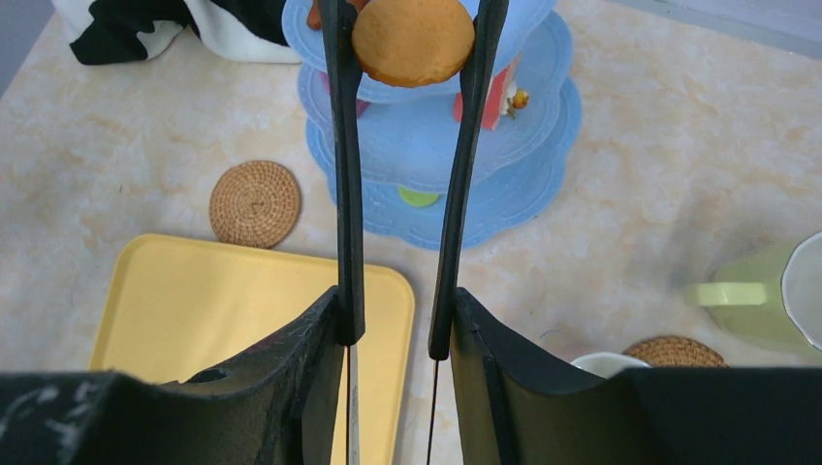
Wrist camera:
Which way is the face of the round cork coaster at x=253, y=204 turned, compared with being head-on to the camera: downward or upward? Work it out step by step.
Normal (right, down, forward): [-0.13, -0.20, -0.97]
Result: upward
